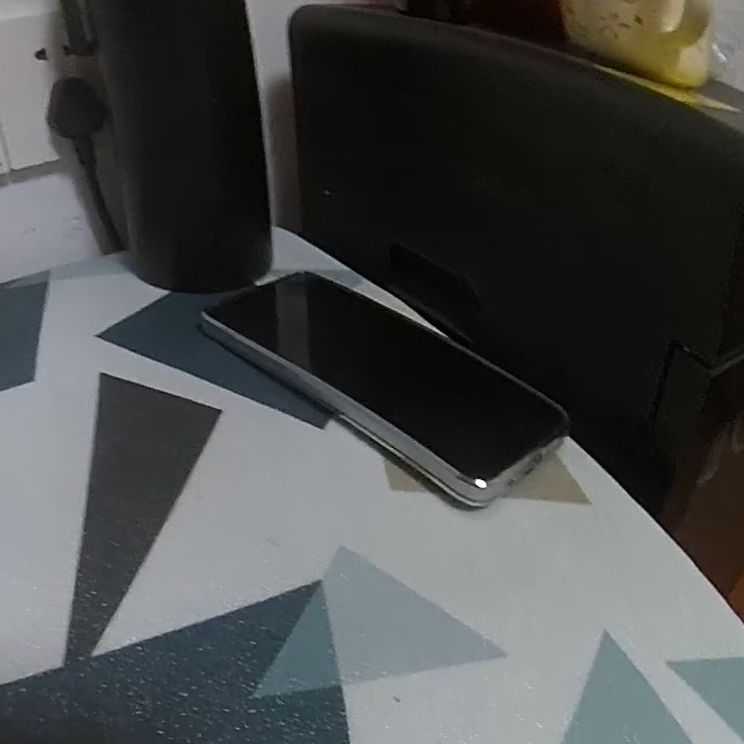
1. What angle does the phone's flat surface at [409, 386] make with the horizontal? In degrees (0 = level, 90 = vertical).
2 degrees
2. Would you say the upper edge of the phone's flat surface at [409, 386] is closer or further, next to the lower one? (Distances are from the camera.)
Further
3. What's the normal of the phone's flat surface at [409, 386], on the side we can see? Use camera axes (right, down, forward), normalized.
[0.08, -0.85, -0.53]
